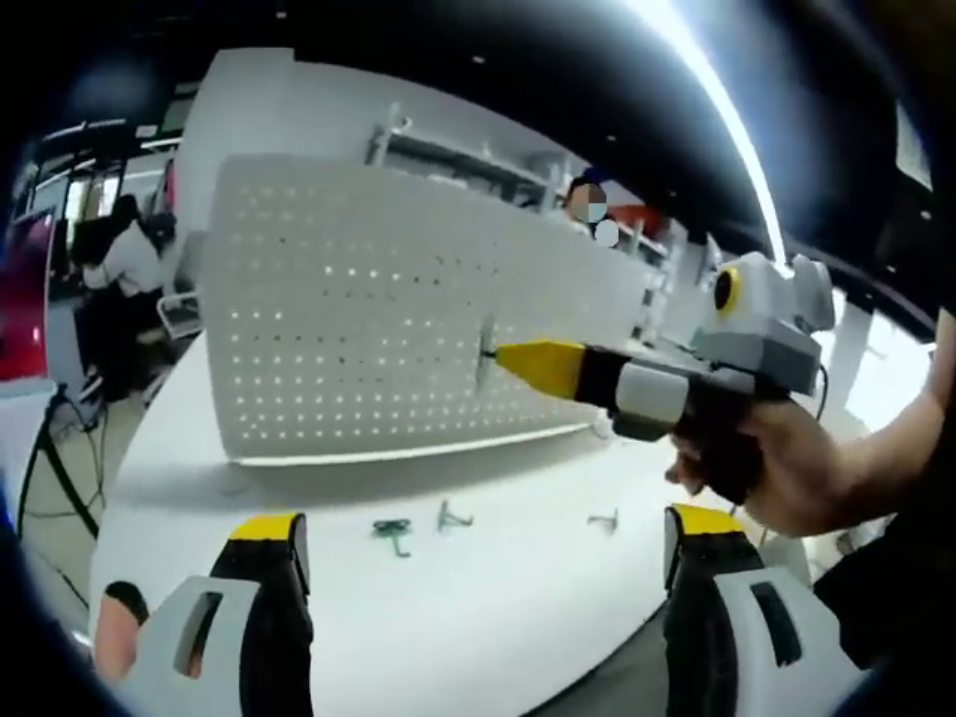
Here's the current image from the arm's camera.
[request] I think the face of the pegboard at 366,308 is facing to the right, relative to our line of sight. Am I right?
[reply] yes
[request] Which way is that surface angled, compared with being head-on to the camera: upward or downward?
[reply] down
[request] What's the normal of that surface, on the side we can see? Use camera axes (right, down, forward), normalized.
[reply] x=0.48, y=0.40, z=-0.78
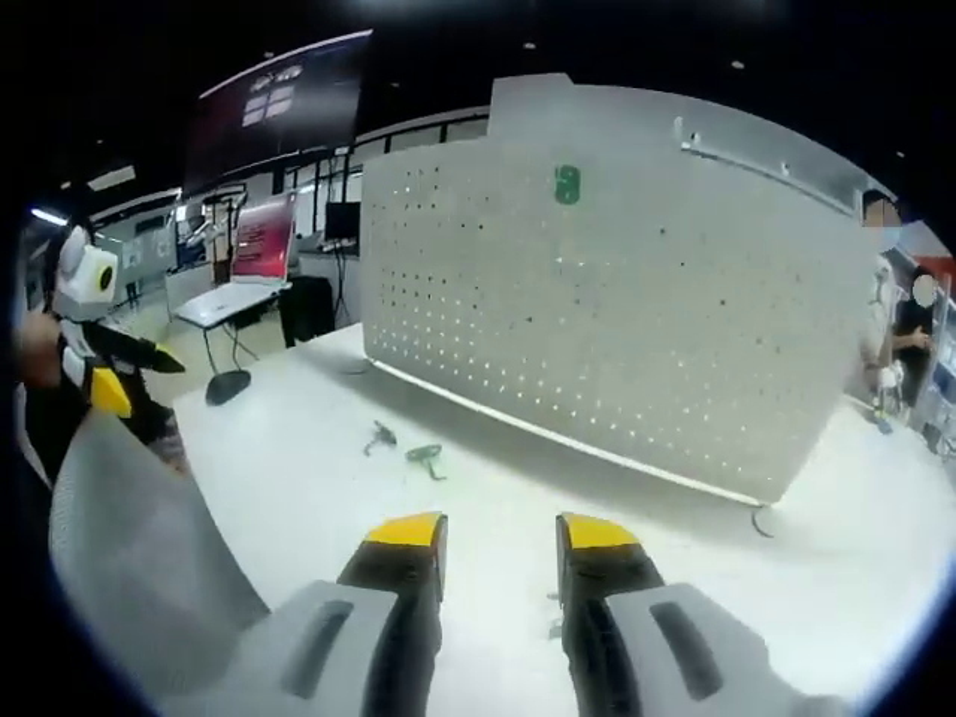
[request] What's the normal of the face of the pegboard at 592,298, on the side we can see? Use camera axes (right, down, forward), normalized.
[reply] x=-0.54, y=0.33, z=-0.77
